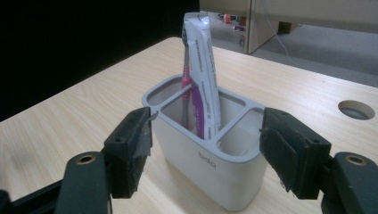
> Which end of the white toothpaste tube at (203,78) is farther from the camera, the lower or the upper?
the lower end
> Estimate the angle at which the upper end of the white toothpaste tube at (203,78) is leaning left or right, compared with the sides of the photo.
left by 7°
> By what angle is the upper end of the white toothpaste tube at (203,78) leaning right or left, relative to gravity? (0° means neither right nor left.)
left by 3°
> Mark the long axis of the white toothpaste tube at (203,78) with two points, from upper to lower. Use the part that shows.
(195,11) and (211,138)
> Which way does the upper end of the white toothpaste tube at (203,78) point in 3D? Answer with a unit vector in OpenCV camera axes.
(-0.15, -0.92, -0.36)
